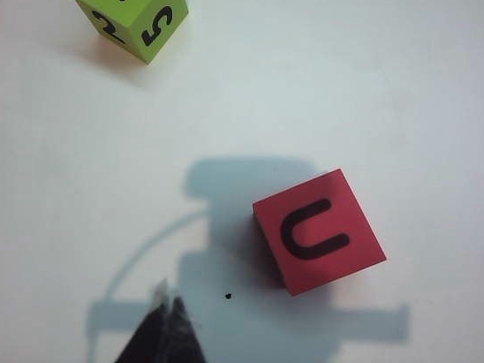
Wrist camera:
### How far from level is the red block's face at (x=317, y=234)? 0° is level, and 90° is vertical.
1°.

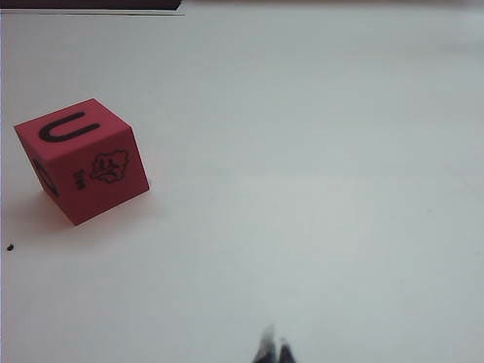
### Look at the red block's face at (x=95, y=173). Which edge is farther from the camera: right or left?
Right.

